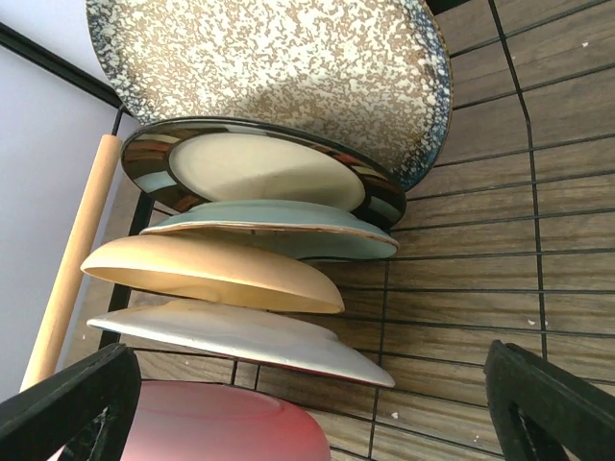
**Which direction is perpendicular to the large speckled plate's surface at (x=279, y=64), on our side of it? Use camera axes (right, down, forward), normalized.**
[-0.31, 0.83, -0.46]

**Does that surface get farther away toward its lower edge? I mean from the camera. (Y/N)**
Y

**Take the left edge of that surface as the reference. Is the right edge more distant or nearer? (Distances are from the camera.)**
Nearer

